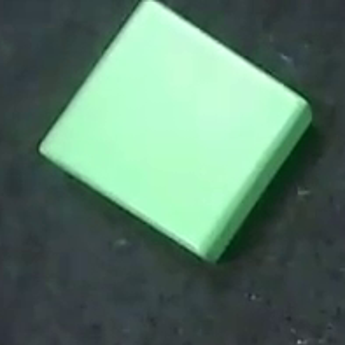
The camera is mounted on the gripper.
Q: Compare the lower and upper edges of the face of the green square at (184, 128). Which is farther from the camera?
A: Upper.
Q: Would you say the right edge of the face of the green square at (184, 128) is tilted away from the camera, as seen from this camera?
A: No.
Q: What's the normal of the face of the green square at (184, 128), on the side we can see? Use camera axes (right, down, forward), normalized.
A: [-0.28, -0.29, -0.92]
